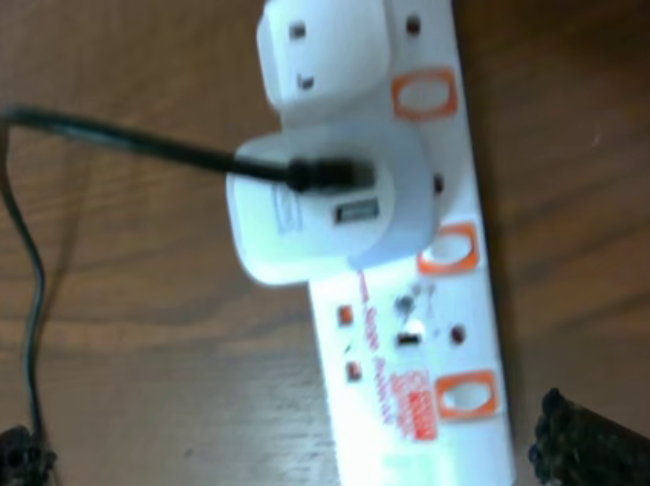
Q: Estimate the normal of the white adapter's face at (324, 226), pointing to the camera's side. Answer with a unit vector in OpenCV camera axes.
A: [-0.26, 0.18, -0.95]
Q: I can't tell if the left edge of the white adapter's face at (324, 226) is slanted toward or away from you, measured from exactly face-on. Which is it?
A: away from me
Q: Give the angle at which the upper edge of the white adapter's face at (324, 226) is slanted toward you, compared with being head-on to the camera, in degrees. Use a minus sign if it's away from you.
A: 9
